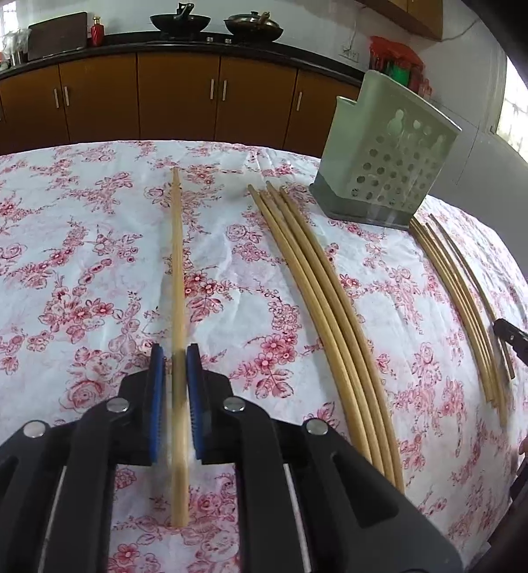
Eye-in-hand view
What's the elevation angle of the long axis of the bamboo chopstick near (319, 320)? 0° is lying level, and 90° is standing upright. 1 degree
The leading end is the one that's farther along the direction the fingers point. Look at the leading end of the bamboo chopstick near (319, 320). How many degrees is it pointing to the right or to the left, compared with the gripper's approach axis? To the left by 7 degrees
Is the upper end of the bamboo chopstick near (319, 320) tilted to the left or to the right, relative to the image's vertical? To the left
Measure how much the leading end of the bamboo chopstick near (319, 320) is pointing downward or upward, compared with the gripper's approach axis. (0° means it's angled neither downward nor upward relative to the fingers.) Upward by 36 degrees
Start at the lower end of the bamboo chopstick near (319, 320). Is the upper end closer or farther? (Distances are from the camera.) Farther
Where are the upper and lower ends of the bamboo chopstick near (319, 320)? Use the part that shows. (250, 184) and (363, 463)
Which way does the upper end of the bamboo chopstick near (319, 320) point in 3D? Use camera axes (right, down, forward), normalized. (-0.30, -0.78, 0.56)
